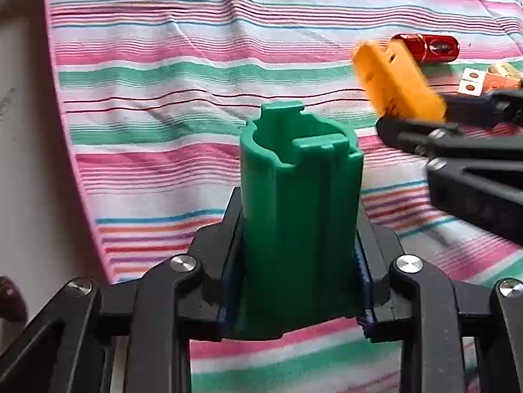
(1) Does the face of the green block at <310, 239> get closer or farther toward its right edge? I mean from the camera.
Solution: Farther
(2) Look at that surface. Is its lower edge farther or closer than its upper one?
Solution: Farther
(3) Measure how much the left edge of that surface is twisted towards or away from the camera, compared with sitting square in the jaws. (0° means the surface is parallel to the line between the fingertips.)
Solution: 11° towards
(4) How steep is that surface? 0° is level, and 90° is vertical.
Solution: 49°
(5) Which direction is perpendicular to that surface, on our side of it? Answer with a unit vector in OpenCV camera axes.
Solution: x=0.11, y=0.45, z=-0.89
